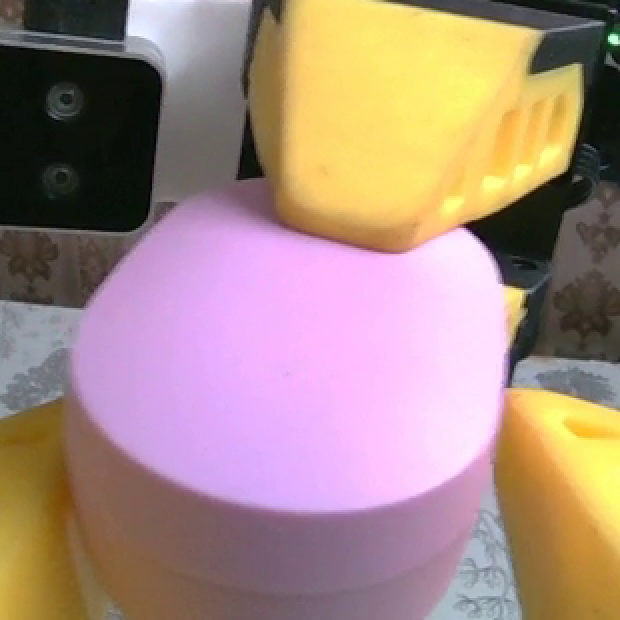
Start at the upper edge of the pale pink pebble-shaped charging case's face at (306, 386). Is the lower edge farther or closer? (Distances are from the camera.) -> Closer.
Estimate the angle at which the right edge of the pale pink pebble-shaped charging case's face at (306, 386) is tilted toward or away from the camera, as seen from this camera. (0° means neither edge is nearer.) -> Away by 12 deg.
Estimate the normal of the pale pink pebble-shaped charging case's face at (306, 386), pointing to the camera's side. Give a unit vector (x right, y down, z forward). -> x=0.15, y=-0.75, z=-0.65
